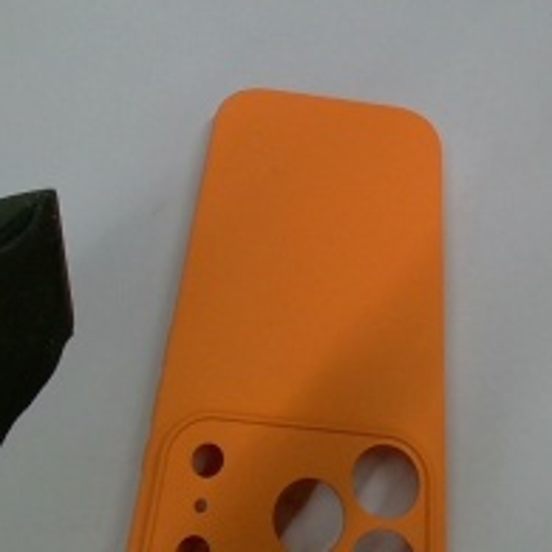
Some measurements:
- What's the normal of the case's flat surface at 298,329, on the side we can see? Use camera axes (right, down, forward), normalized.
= (0.05, -0.39, -0.92)
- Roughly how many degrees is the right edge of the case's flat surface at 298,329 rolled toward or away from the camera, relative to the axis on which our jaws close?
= 7 degrees away
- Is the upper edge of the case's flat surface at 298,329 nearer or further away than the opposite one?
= further away
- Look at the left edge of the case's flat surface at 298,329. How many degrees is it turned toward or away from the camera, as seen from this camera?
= 5 degrees toward
